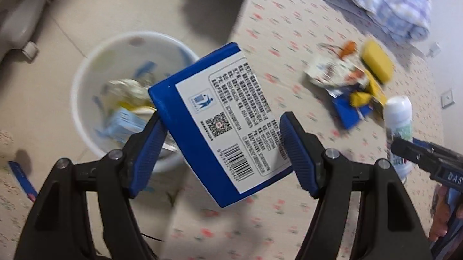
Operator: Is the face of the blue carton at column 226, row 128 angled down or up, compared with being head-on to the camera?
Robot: down
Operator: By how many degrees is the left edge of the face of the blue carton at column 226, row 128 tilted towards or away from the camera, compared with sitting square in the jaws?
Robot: 7° towards the camera
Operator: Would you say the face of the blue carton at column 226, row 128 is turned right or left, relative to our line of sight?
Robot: right
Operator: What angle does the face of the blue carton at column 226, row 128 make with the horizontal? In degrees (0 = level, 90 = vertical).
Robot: 27°
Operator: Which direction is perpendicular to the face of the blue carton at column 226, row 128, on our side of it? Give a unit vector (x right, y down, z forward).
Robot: [0.17, 0.28, -0.95]
